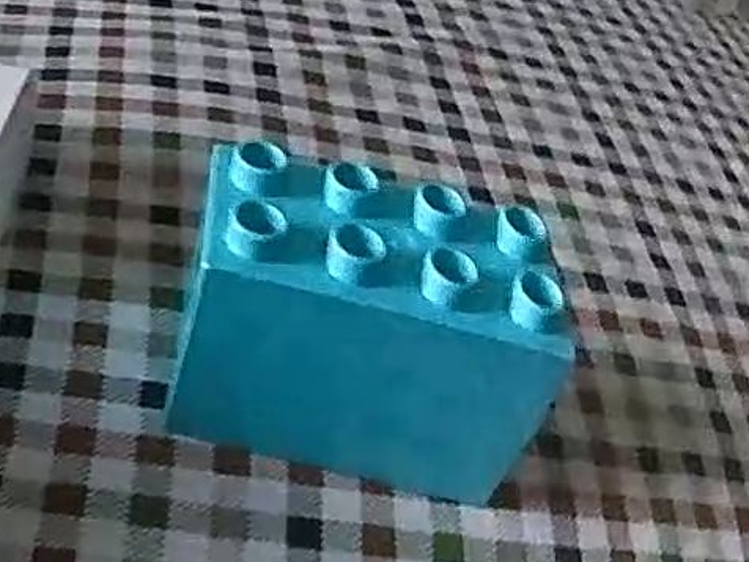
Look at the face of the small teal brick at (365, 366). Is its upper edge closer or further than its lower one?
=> Closer
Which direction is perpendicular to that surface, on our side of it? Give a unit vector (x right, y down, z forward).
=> x=0.05, y=0.65, z=-0.76
